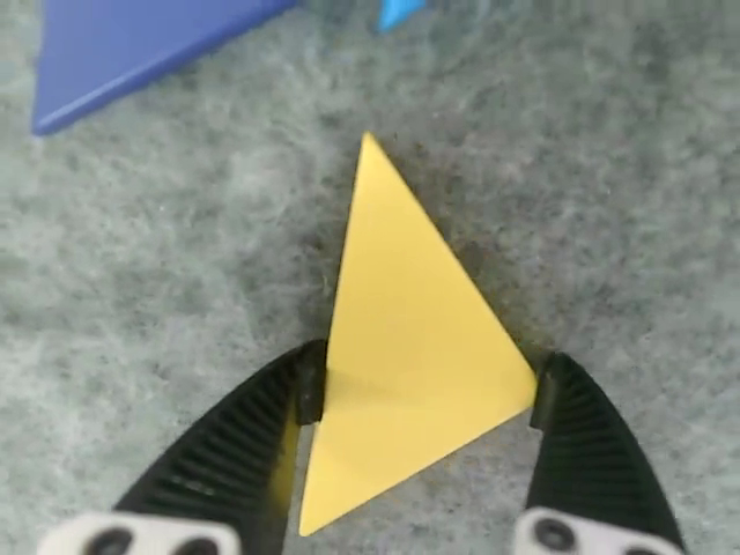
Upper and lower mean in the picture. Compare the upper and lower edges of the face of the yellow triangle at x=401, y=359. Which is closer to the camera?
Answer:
Upper
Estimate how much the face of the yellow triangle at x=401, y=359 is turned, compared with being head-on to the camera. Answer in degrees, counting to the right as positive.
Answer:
0
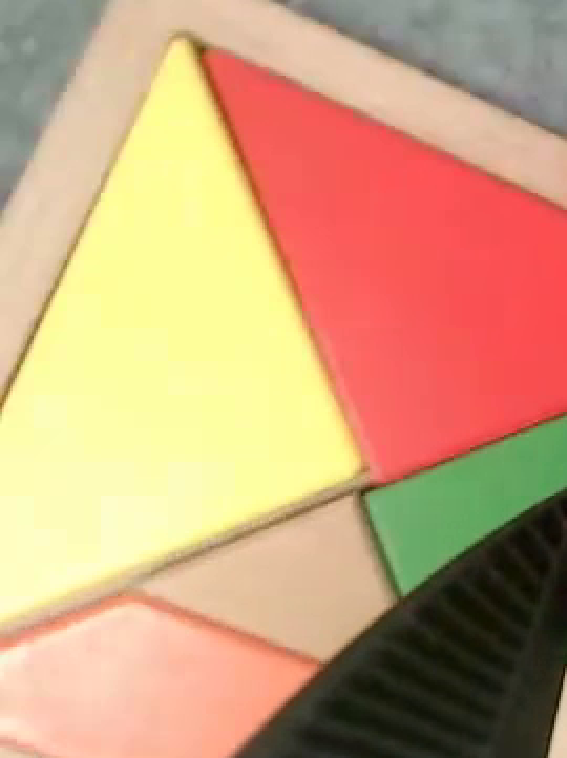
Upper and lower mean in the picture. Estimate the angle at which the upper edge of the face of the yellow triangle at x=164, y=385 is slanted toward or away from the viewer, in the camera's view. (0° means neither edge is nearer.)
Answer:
Toward by 1 degree
